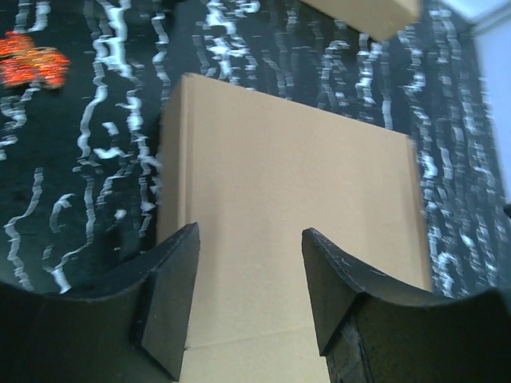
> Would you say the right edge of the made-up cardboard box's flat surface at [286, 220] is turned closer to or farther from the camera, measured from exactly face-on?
Farther from the camera
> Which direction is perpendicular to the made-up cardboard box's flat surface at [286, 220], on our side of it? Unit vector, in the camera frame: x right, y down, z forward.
x=0.51, y=-0.18, z=-0.84
